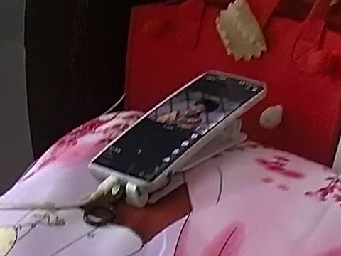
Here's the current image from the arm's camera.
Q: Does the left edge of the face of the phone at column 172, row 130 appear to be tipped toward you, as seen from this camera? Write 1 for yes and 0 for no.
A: 0
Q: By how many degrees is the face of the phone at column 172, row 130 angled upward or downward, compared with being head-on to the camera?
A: up by 55°
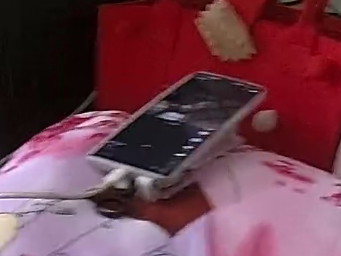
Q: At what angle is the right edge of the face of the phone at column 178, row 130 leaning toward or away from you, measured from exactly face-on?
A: toward by 5°
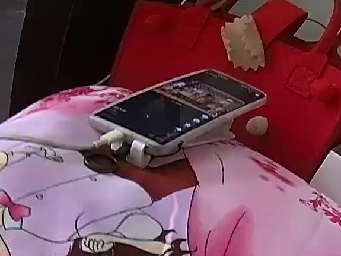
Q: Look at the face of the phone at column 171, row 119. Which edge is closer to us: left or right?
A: left
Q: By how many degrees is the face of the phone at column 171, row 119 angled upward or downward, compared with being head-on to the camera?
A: up by 58°
